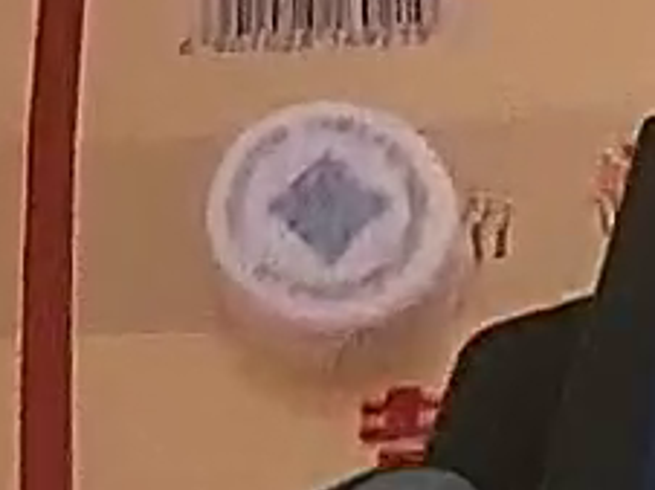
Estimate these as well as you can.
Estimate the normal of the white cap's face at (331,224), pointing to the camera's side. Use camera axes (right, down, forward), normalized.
x=-0.08, y=-0.42, z=-0.90
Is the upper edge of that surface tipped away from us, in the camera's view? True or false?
True
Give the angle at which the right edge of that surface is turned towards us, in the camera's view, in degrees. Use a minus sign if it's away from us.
5
